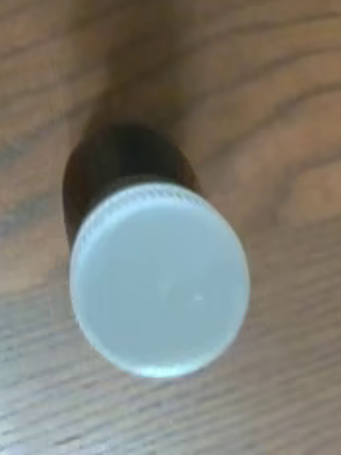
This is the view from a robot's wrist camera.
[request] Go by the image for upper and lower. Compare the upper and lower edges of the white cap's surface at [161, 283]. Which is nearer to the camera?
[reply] upper
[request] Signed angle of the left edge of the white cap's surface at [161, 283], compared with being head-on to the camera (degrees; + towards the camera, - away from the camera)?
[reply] 4
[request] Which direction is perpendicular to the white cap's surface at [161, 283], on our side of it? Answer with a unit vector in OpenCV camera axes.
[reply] x=0.08, y=0.20, z=-0.98
